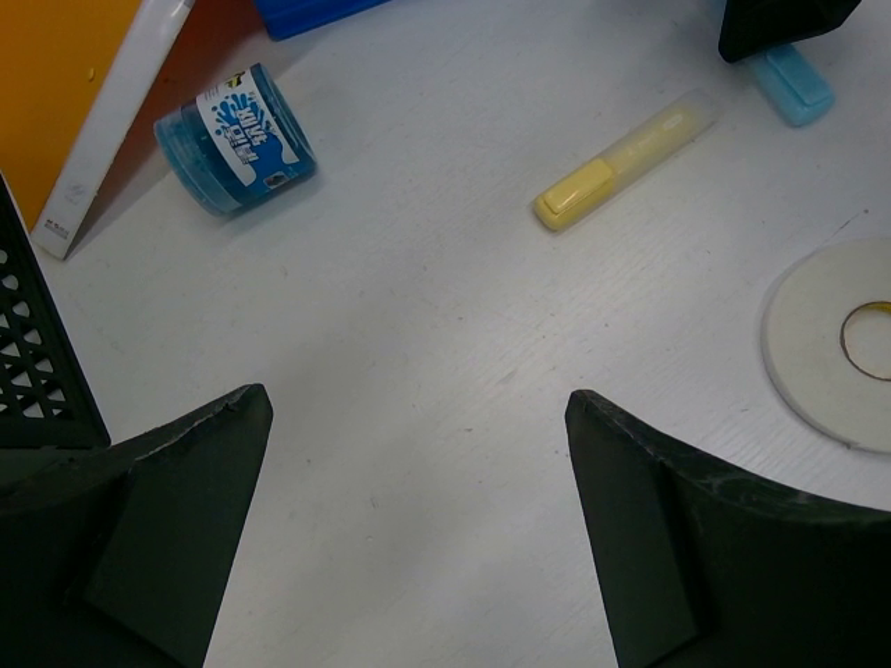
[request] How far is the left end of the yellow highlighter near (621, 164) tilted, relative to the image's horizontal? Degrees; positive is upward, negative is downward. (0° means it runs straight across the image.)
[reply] -35
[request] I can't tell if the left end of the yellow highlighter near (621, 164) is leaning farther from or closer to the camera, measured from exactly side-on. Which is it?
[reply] Closer.
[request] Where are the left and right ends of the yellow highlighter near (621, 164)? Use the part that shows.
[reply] (541, 221) and (713, 99)
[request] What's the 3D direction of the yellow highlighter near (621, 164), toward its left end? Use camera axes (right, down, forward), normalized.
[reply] x=-0.81, y=0.58, z=-0.08
